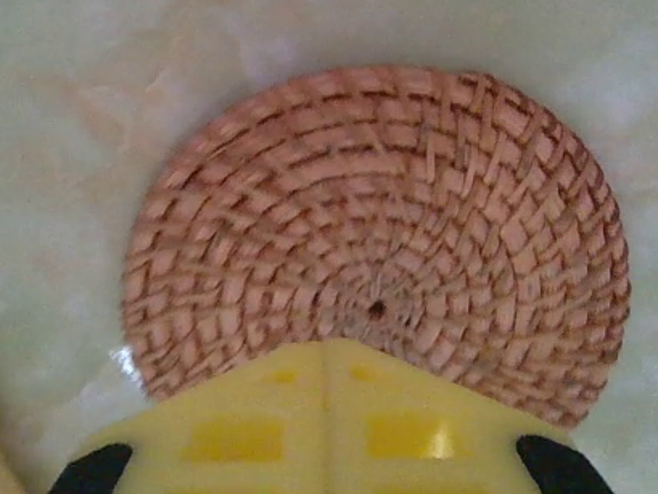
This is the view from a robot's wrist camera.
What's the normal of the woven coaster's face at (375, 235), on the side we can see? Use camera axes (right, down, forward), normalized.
[0.03, 0.46, -0.89]
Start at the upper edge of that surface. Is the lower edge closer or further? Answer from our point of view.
Further
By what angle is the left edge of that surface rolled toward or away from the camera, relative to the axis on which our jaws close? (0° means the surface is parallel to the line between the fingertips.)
0 degrees
